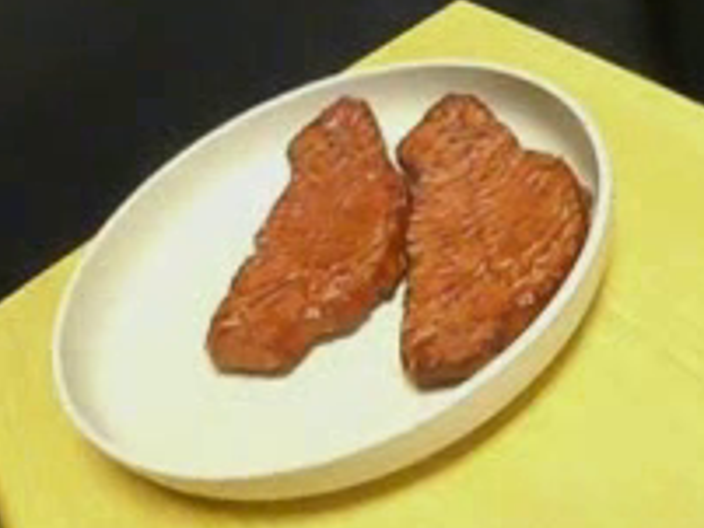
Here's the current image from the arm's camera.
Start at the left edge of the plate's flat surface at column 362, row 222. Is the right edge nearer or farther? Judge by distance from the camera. nearer
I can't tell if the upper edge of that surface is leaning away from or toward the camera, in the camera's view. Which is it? away from the camera
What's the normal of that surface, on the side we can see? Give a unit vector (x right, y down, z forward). [-0.50, -0.63, -0.59]
